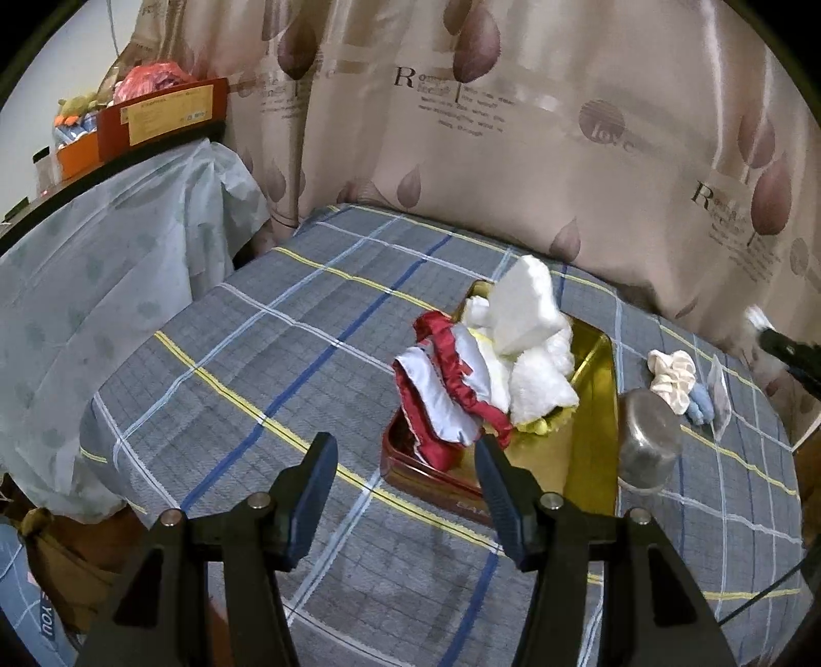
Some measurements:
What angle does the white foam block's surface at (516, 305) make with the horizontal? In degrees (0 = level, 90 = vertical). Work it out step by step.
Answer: Normal (right, down, forward): x=-0.89, y=-0.07, z=-0.44
Up: x=0.13, y=-0.73, z=-0.67
Result: 77 degrees
